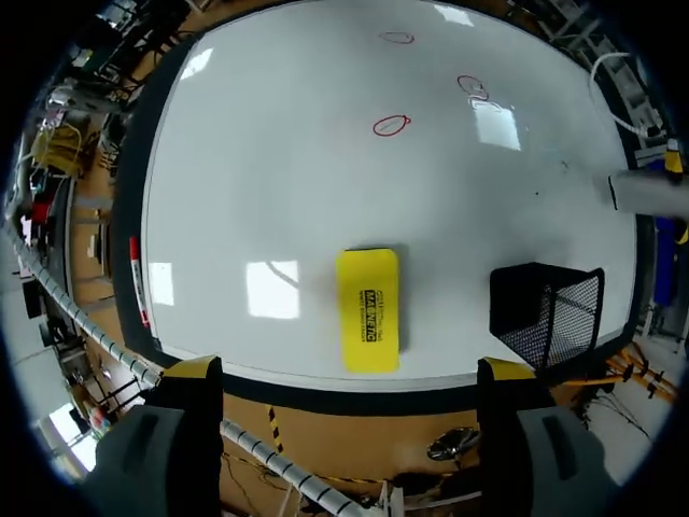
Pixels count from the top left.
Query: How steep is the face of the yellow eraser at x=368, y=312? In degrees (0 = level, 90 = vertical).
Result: 1 degree
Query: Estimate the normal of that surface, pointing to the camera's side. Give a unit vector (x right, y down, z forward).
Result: [-0.12, 0.06, -0.99]
